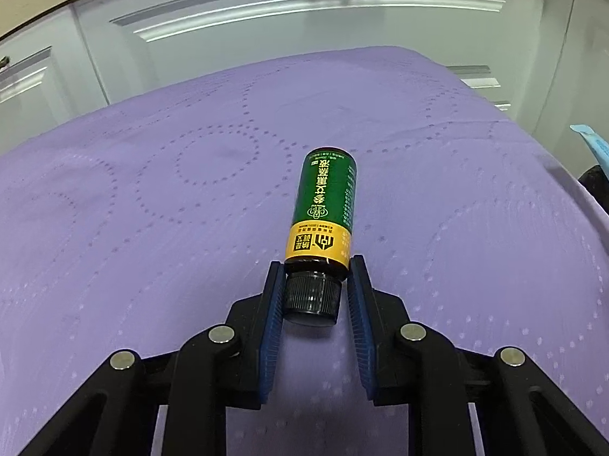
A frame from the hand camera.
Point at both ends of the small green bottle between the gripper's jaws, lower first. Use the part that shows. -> (304,324) and (335,148)
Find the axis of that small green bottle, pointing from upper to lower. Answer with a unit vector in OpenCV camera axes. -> x=-0.18, y=0.90, z=-0.40
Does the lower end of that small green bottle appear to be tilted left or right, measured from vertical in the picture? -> Left.
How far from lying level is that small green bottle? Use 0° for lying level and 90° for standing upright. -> 12 degrees.
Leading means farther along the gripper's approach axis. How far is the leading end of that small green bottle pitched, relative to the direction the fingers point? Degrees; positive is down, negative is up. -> -44
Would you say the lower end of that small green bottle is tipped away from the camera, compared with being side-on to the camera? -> No.
